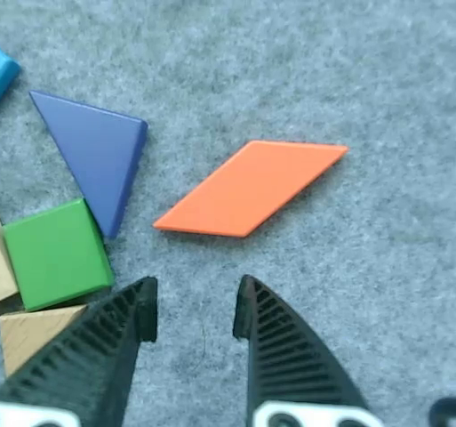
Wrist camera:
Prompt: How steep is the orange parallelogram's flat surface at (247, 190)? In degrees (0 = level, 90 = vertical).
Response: 1°

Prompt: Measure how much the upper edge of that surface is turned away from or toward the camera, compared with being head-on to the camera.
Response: away by 4°

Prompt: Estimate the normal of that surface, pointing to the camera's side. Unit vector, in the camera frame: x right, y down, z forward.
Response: x=-0.01, y=-0.01, z=-1.00

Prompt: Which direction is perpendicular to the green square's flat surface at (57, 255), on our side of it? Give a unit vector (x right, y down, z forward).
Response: x=-0.02, y=-0.04, z=-1.00

